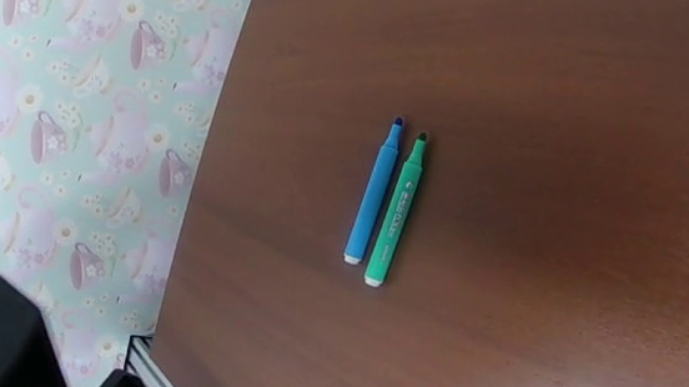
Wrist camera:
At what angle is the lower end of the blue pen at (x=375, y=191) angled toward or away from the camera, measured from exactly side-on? Toward the camera by 1°
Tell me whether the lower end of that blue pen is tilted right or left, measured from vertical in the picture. Left
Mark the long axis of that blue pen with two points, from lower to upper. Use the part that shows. (x=350, y=263) and (x=400, y=118)
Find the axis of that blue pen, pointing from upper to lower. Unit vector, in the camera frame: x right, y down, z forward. x=-0.33, y=0.94, z=0.01
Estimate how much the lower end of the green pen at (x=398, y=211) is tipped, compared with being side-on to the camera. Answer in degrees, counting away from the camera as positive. 2
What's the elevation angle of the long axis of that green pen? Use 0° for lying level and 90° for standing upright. 0°
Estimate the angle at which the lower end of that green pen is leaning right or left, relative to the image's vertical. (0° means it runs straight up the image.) Left by 19°
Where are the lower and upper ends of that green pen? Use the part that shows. (x=371, y=287) and (x=423, y=134)
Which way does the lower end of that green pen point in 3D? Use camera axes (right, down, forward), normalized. x=-0.32, y=0.95, z=0.03
